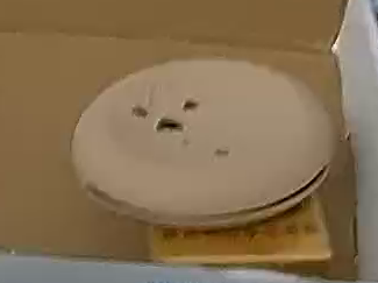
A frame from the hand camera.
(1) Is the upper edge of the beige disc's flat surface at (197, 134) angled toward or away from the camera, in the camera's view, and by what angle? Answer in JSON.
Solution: {"direction": "away", "degrees": 52}
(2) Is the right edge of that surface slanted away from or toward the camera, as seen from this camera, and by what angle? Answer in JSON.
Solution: {"direction": "toward", "degrees": 6}
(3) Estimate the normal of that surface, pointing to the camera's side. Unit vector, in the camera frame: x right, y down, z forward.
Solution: [-0.07, -0.78, -0.62]
